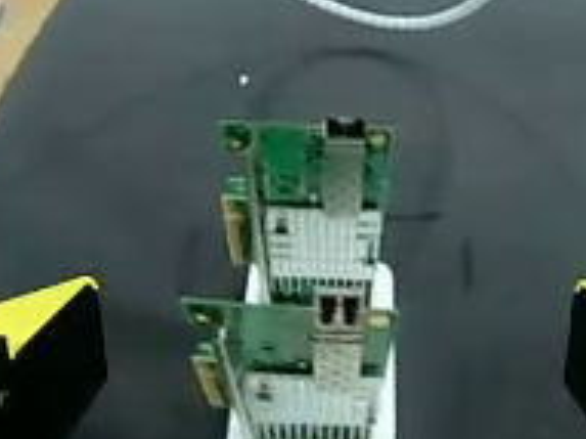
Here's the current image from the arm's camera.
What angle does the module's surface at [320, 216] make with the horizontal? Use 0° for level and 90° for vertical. 88°
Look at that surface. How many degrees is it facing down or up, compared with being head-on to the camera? down by 51°
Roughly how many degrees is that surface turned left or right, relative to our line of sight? left by 6°
